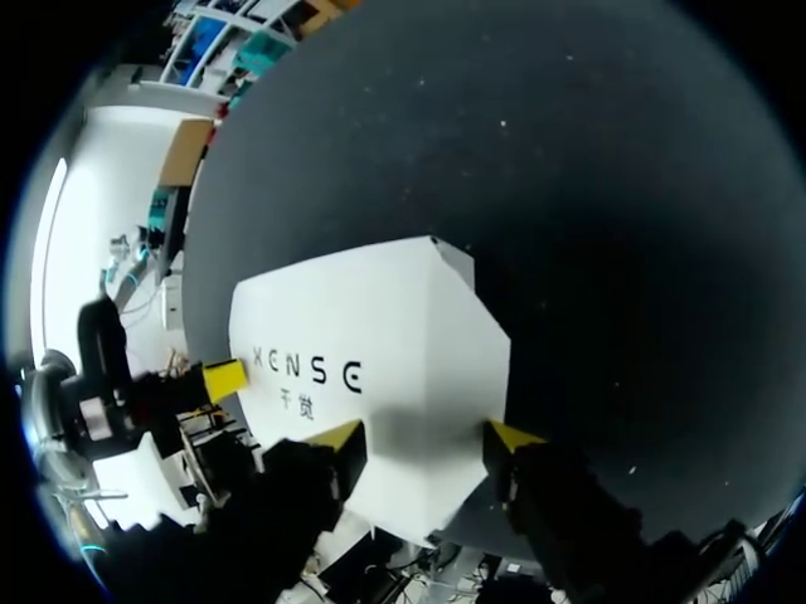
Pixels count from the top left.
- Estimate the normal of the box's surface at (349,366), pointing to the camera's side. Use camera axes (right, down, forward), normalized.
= (-0.53, -0.01, -0.85)
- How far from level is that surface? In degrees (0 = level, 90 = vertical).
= 1°
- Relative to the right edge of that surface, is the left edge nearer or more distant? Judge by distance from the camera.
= More distant
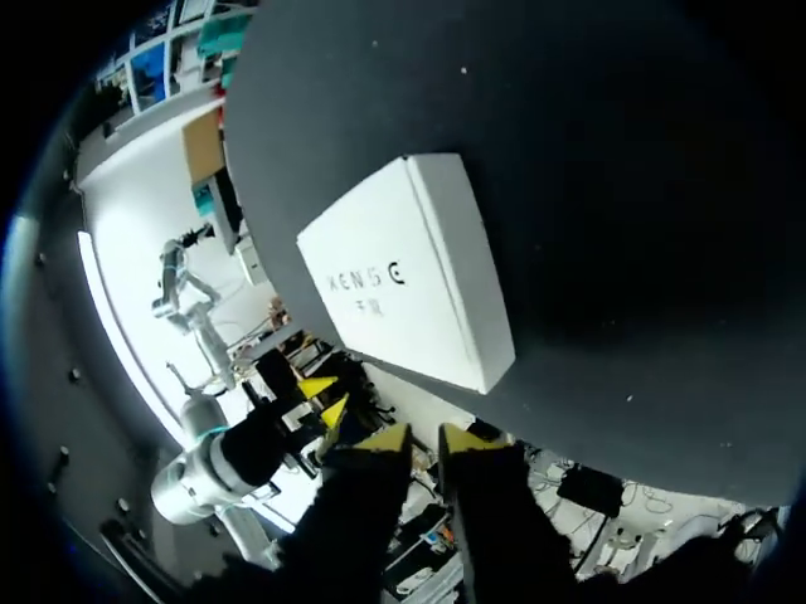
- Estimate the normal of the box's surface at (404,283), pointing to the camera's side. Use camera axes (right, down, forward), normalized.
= (-0.72, 0.46, -0.53)
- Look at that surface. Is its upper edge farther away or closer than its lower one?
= Closer
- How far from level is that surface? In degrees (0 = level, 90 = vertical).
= 1°
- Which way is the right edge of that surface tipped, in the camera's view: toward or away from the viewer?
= Toward the viewer
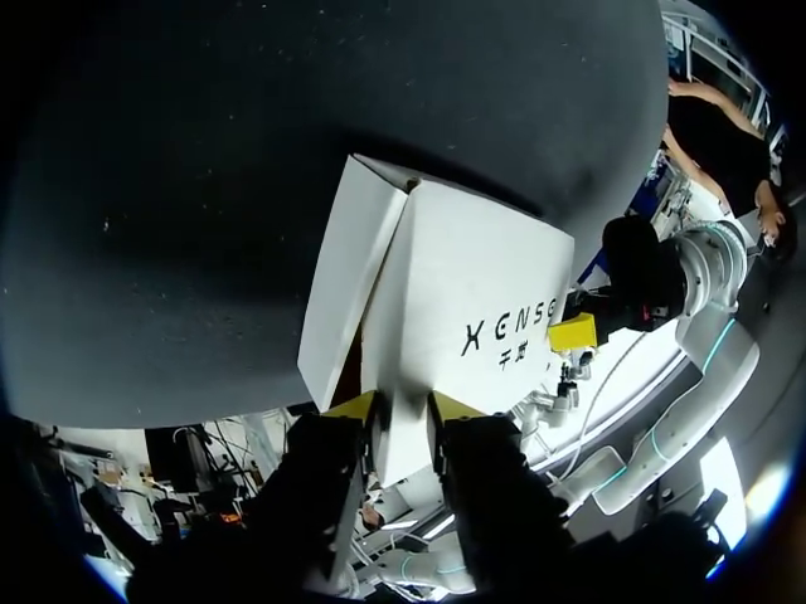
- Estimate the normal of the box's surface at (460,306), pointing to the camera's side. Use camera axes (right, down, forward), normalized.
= (0.62, 0.27, -0.73)
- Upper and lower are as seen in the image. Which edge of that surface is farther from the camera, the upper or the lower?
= The lower edge
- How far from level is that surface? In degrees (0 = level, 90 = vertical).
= 28°
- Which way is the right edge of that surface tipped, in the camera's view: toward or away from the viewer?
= Away from the viewer
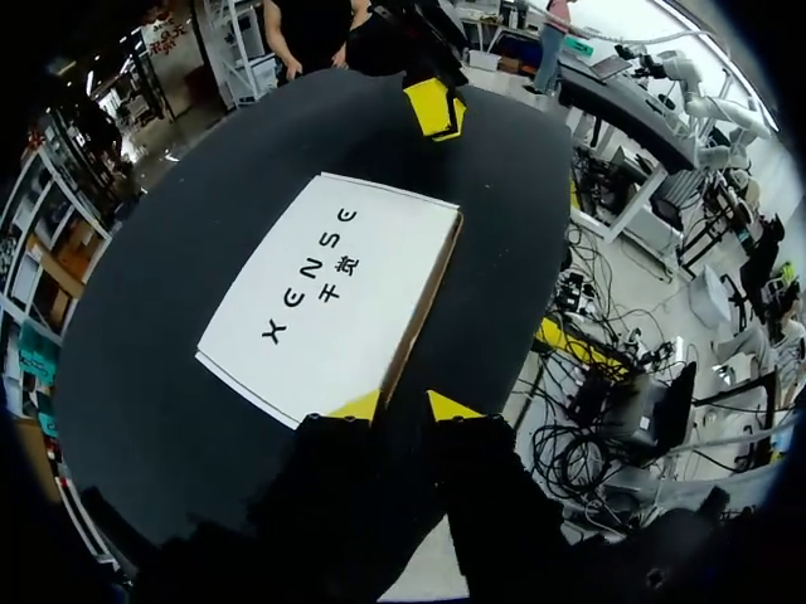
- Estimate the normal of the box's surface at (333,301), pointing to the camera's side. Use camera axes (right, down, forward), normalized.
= (-0.01, -0.40, -0.91)
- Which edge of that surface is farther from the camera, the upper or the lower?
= The upper edge
